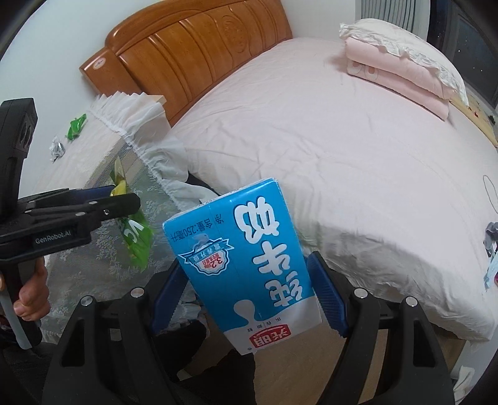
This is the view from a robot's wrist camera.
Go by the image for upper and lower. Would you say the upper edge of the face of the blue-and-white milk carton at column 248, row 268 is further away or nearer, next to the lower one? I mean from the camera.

nearer

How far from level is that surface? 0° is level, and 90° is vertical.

36 deg

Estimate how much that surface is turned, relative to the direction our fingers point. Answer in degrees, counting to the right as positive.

6

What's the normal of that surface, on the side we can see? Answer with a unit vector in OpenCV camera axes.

[0.11, 0.10, -0.99]

